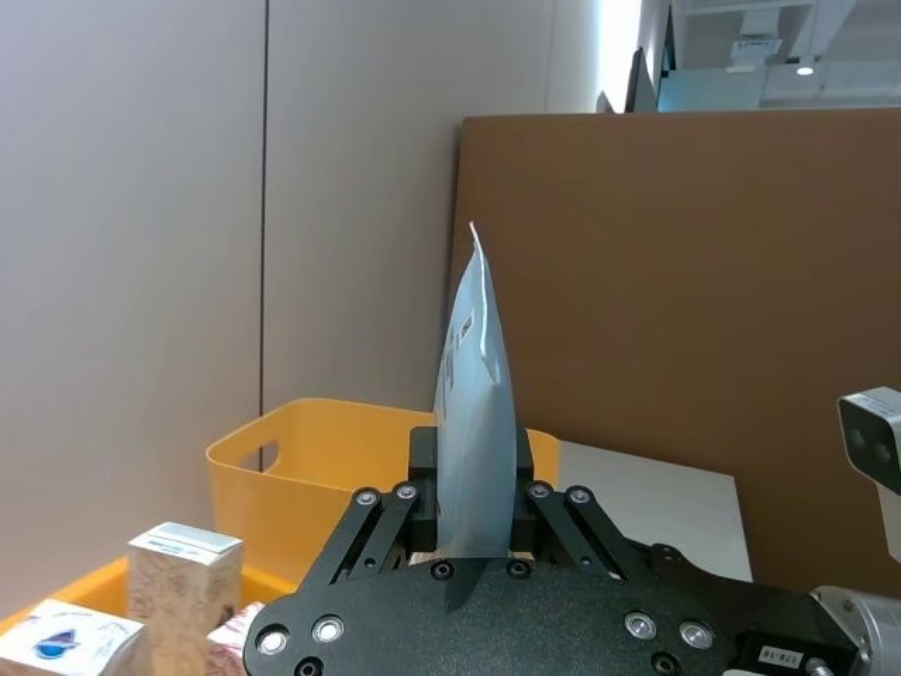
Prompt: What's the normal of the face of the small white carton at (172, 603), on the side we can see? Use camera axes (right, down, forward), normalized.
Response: [-0.26, 0.12, -0.96]

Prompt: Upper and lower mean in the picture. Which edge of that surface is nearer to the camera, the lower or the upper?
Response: Upper.

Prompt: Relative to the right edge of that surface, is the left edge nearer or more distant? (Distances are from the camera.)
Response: More distant.

